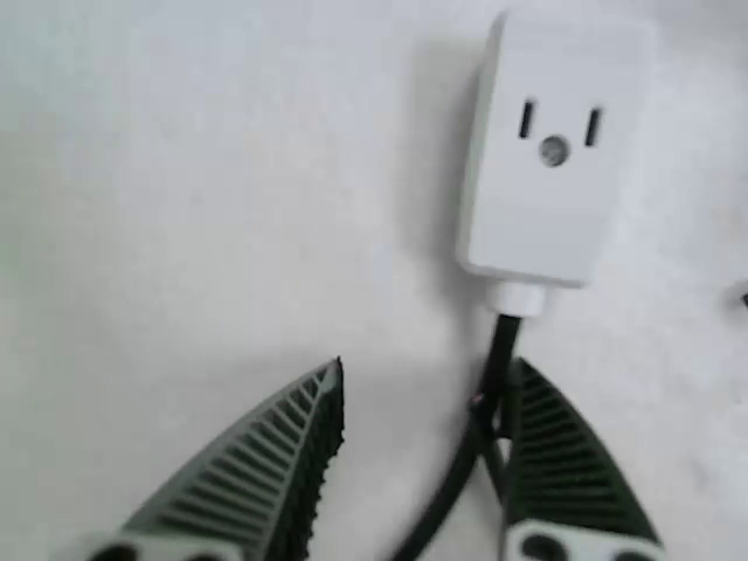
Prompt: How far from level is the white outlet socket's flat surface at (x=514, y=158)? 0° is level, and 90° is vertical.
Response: 5°

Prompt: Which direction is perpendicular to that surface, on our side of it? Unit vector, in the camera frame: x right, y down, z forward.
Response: [-0.15, 0.16, -0.98]

